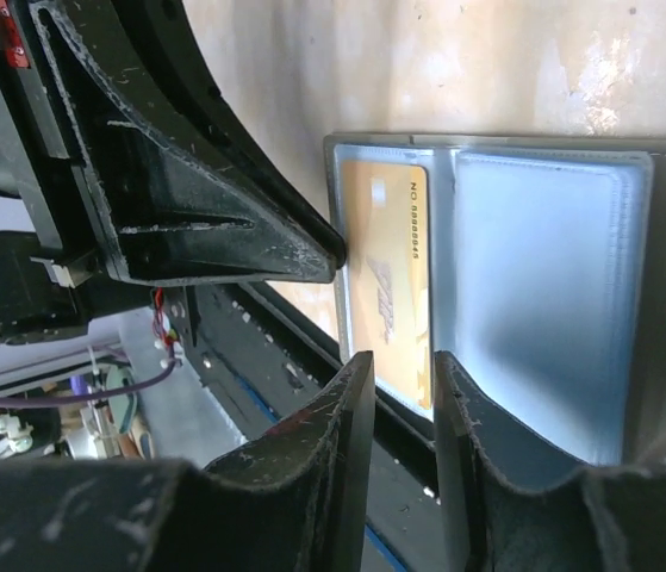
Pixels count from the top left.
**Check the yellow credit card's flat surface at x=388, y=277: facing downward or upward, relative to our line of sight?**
Downward.

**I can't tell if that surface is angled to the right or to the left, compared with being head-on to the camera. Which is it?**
To the left.

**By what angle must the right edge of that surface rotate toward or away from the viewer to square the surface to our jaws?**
Turn it 52° away from the viewer.

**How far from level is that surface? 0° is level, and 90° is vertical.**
2°.

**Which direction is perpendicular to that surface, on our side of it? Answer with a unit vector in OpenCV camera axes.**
x=-0.86, y=0.22, z=-0.45

